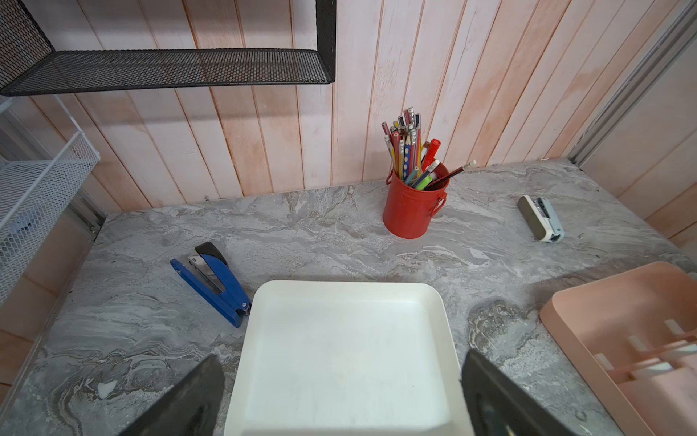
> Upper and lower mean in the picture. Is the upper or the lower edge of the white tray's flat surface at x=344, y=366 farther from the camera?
The upper edge.
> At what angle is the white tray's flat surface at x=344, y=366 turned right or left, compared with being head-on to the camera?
3 degrees right.
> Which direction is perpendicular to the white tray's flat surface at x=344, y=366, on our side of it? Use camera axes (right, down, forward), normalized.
(0.06, -0.65, -0.75)
